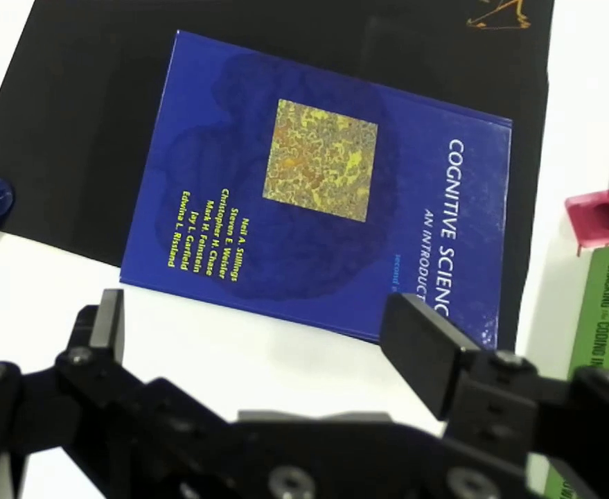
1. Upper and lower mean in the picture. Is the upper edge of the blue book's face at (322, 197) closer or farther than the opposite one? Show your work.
Normal (right, down, forward): (0.39, -0.18, -0.90)
Result: Farther.
